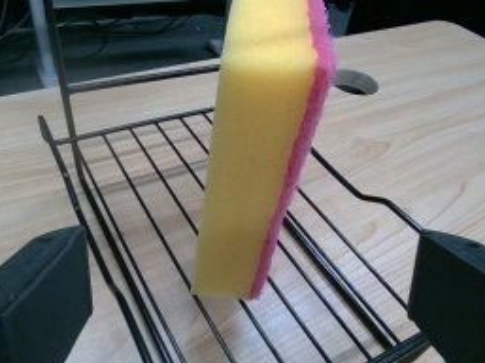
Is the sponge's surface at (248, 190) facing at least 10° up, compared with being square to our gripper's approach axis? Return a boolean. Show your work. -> Normal (right, down, forward): x=-0.08, y=0.65, z=-0.76
Fingers: x=-0.08, y=-0.19, z=0.98
Result: False
